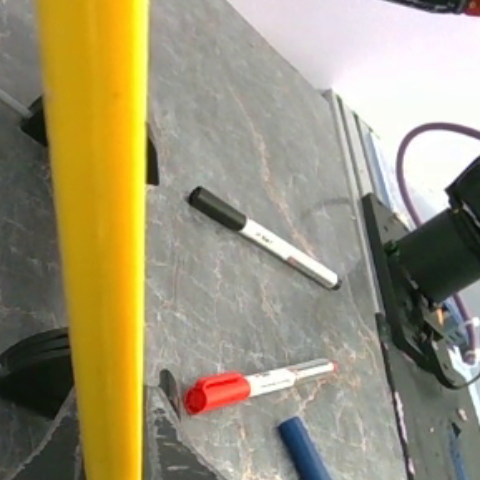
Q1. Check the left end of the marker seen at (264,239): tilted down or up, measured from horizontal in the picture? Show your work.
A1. Ends: left (191,193); right (340,285)
Result: Up.

